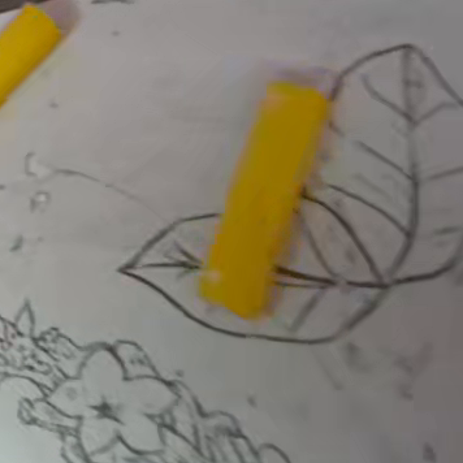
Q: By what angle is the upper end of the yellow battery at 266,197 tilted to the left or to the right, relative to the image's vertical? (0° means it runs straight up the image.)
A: right by 18°
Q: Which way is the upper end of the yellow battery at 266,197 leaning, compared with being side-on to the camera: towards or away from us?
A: away
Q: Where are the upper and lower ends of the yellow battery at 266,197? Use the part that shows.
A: 302,84 and 230,310
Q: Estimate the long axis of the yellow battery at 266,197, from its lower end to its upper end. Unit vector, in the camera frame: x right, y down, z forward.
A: [0.33, -0.93, 0.14]
